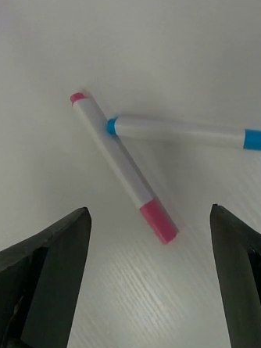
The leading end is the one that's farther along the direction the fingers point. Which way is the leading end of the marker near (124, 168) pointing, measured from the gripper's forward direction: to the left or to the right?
Left

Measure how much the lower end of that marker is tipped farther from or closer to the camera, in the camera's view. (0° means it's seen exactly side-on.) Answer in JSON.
{"direction": "closer", "degrees": 10}

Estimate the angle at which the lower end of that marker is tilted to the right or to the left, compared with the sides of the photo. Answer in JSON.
{"direction": "right", "degrees": 33}

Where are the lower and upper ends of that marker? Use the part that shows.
(171, 240) and (75, 93)

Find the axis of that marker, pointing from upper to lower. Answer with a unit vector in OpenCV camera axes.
x=0.54, y=0.83, z=-0.14

